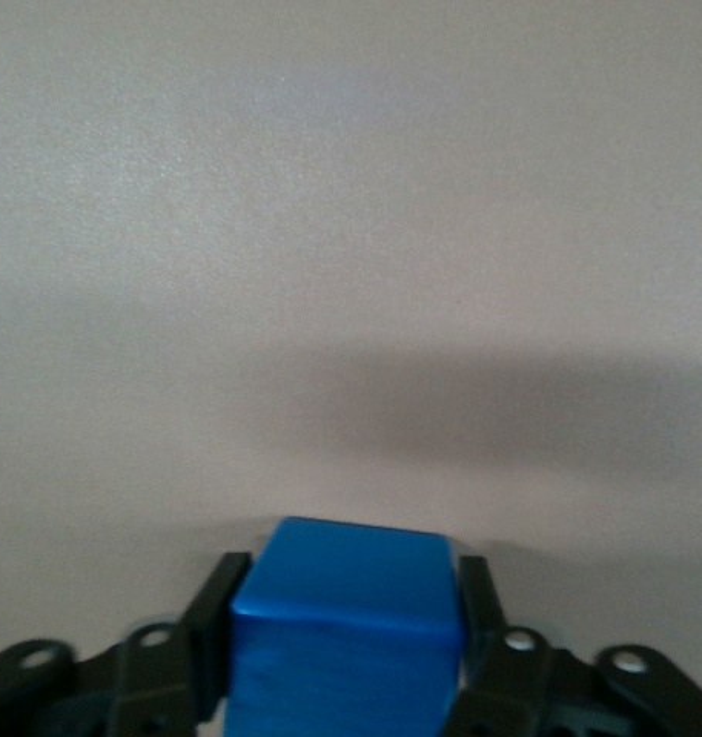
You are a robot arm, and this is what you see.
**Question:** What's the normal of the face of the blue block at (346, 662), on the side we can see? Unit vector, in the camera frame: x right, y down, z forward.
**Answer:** [-0.09, 0.14, -0.99]

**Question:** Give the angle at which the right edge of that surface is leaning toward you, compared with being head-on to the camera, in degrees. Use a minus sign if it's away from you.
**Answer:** 6

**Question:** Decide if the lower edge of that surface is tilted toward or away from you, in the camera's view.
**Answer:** away from me

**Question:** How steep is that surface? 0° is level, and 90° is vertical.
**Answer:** 1 degree

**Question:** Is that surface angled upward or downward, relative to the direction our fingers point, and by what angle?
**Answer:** downward by 1 degree

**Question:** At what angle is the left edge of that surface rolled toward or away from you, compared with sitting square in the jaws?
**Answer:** away from me by 1 degree

